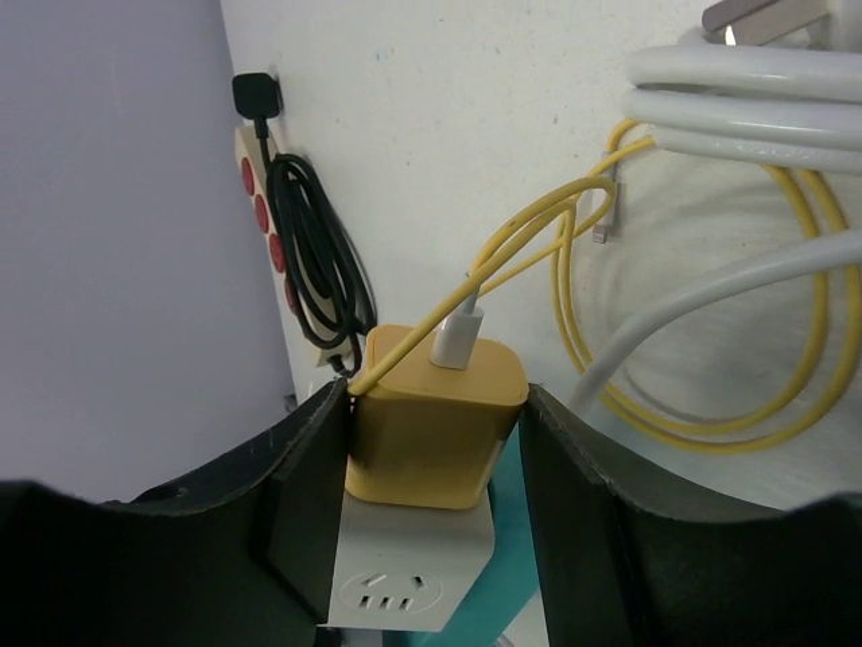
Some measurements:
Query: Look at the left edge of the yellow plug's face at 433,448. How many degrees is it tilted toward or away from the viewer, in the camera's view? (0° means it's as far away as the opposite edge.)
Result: toward by 1 degree
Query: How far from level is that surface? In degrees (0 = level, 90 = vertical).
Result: 60 degrees
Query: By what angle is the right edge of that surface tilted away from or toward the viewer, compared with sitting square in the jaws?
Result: away by 2 degrees
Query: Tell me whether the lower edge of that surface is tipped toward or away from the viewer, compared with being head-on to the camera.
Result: away
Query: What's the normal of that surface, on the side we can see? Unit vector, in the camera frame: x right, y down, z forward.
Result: (0.01, 0.54, -0.84)
